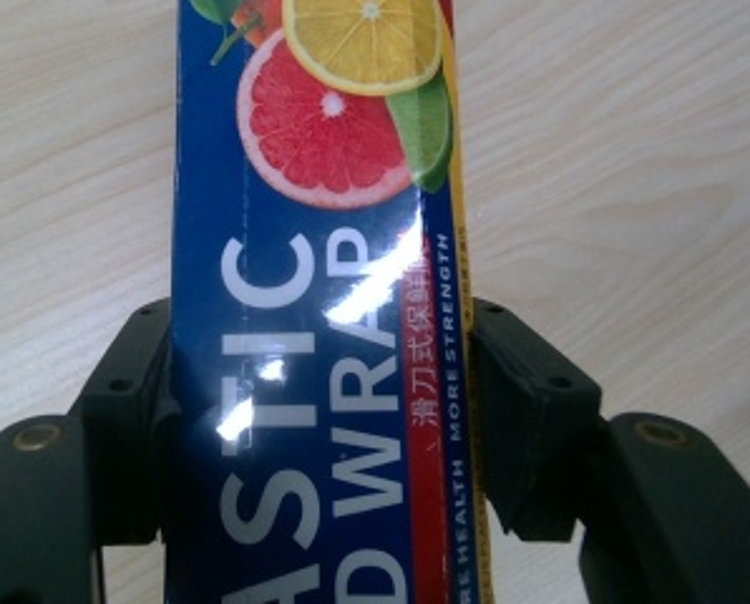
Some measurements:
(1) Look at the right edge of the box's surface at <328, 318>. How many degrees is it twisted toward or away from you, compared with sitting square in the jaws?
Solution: toward me by 2°
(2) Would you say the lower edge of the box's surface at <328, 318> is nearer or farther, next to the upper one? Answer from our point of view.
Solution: nearer
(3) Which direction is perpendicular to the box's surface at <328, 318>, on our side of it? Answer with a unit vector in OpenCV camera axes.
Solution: x=0.16, y=-0.17, z=-0.97
